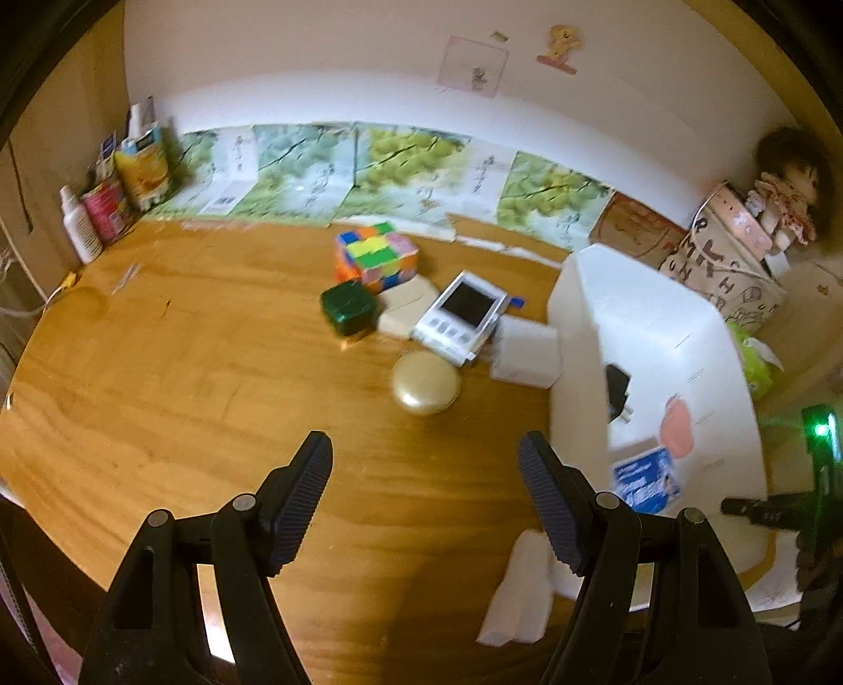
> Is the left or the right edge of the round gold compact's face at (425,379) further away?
Right.
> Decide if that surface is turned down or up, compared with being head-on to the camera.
Up.
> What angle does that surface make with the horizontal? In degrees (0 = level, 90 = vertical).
2°.
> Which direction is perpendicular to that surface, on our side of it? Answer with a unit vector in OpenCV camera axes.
[0.18, -0.55, -0.81]
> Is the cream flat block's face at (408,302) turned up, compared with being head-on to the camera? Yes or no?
Yes.
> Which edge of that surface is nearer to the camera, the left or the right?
Left.
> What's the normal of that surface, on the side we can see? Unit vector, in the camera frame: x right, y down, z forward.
[0.17, -0.51, -0.85]
